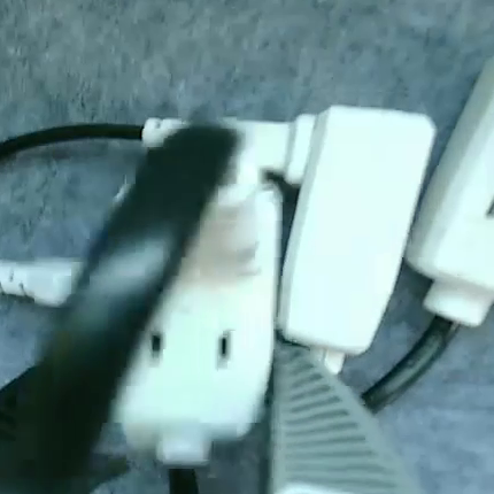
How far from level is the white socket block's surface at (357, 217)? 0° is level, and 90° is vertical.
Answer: 3 deg
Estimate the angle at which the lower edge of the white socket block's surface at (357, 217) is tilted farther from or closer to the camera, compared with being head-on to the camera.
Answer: 3 deg farther
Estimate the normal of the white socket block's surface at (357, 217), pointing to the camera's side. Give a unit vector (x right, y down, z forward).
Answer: [-0.04, 0.10, -0.99]
